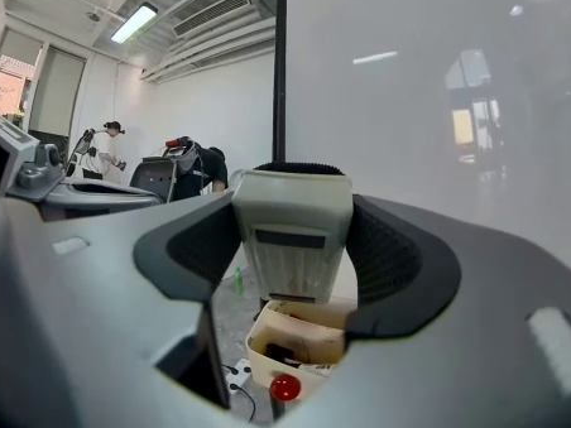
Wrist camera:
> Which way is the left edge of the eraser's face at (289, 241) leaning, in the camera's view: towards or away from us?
Away.
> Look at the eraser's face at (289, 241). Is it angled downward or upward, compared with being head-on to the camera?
Down.
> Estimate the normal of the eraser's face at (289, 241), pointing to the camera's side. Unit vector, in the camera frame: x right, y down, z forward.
[-0.16, 0.74, -0.65]
